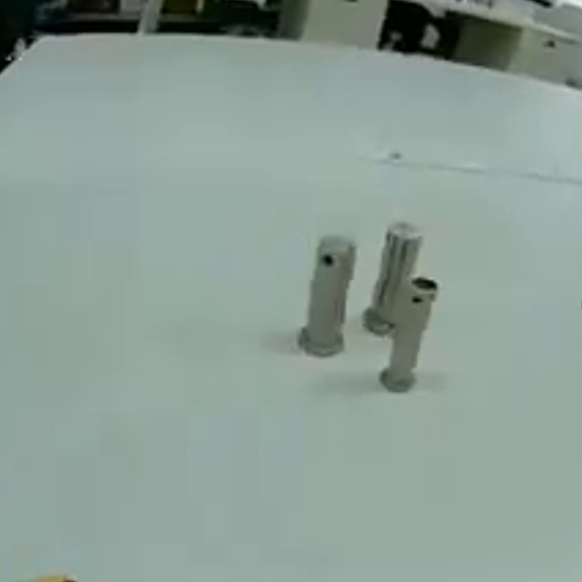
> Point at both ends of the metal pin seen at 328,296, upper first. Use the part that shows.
339,236 and 318,356
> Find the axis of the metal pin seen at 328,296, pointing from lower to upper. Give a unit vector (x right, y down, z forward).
x=0.13, y=-0.90, z=-0.42
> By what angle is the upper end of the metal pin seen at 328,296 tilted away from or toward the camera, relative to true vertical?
Away from the camera by 10 deg
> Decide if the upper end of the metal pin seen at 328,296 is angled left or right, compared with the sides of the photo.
Right
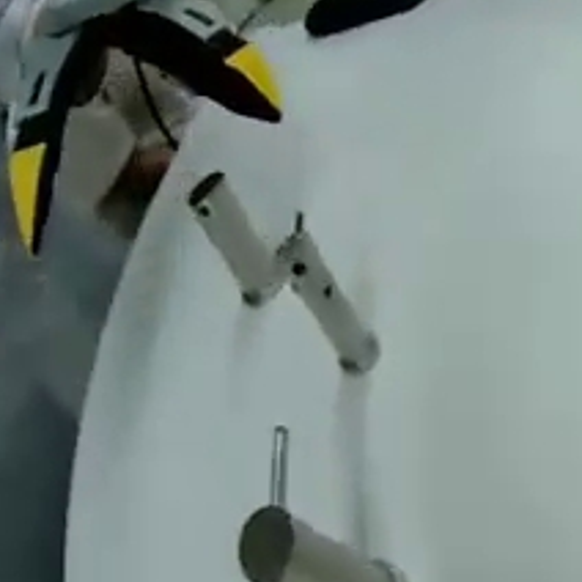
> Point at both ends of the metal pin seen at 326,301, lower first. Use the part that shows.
371,367 and 284,233
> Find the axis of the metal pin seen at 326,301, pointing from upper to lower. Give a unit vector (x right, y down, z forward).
x=0.48, y=0.62, z=0.62
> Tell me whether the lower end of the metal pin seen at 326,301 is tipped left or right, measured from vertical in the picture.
Right
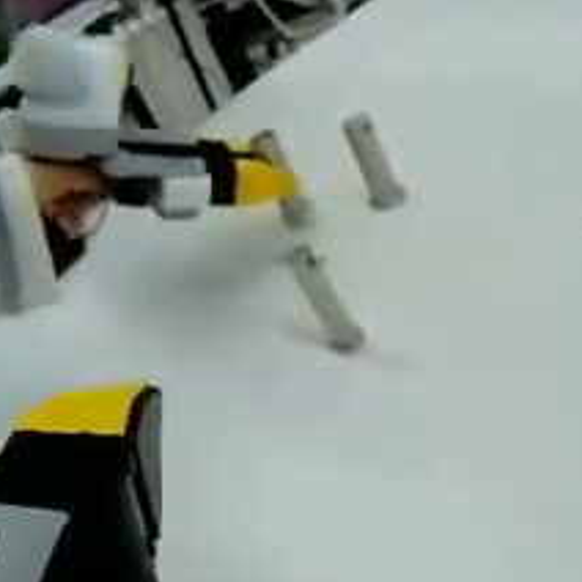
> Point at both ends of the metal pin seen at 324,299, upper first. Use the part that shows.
294,248 and 354,349
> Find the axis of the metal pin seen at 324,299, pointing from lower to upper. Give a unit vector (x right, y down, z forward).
x=-0.43, y=-0.71, z=-0.57
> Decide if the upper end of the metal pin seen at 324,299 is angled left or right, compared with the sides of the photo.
Left
